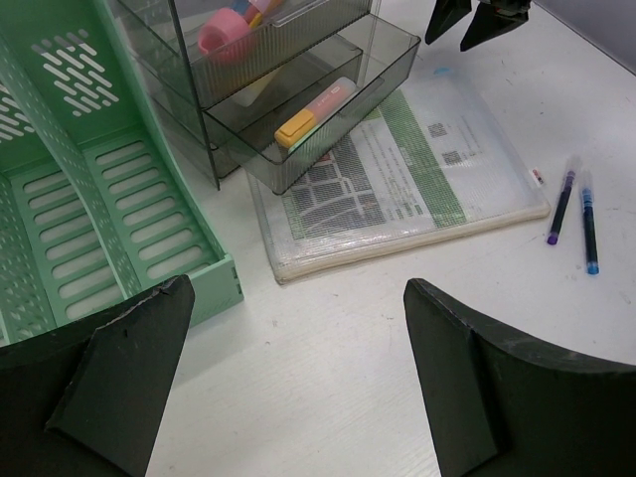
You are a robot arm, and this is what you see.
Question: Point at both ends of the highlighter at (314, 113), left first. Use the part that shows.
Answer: (278, 143) and (353, 81)

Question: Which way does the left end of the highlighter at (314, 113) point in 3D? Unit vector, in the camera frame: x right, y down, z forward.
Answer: x=-0.62, y=0.65, z=-0.45

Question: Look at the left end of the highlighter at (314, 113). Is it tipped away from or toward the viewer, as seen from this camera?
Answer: Toward the viewer

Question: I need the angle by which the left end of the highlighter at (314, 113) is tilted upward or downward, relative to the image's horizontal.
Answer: 39° downward

